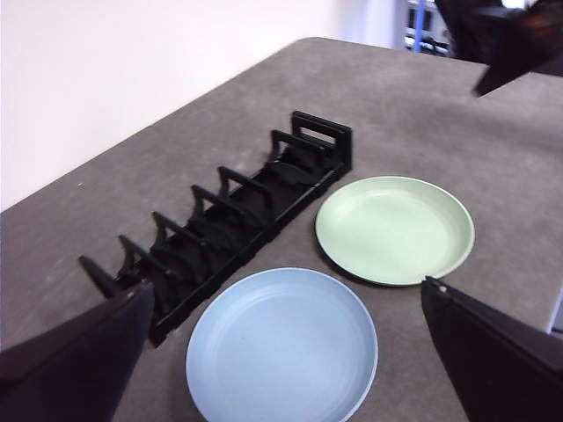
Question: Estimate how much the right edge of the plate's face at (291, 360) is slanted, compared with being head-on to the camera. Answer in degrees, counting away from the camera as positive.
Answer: -9

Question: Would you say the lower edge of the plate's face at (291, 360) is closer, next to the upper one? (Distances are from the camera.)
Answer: Yep.

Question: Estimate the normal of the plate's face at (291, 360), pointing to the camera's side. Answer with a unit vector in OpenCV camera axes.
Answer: [-0.16, -0.70, -0.70]

